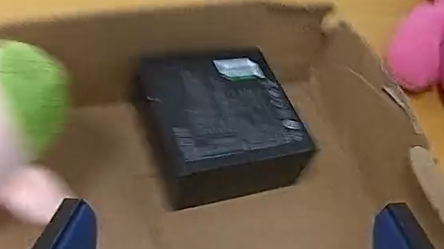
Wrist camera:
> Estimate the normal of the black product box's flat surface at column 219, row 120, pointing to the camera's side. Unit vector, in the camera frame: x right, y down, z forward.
(0.25, -0.61, -0.75)
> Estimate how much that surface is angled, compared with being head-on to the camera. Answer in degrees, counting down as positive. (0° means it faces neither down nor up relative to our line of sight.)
-40
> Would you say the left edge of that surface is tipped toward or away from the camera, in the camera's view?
toward the camera
